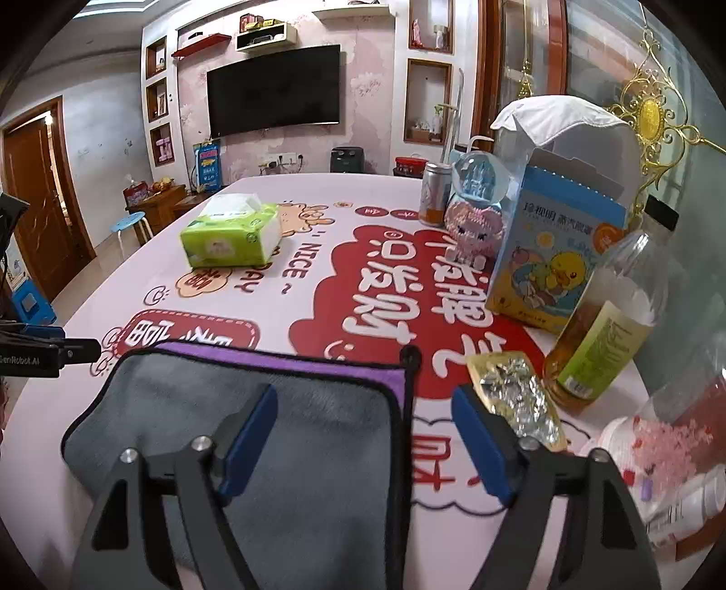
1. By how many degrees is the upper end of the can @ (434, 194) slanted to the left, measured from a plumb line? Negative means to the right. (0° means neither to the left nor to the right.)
-1
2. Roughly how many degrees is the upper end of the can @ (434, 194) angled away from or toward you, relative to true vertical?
Away by 4 degrees
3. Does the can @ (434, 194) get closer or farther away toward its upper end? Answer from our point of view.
Closer
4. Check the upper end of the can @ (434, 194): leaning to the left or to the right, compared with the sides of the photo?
Right
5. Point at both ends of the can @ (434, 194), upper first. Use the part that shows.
(439, 162) and (429, 225)
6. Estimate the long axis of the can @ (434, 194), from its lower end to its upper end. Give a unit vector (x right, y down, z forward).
[0.06, -0.81, -0.58]
